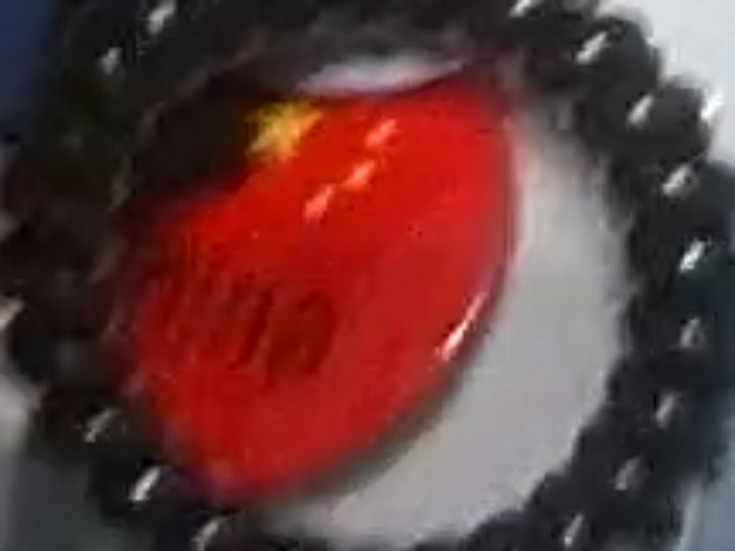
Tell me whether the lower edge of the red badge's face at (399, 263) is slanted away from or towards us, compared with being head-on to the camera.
Towards us
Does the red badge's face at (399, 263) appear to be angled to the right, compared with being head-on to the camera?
No
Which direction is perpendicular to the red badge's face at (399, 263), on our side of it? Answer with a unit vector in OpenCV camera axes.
(-0.39, -0.31, -0.87)
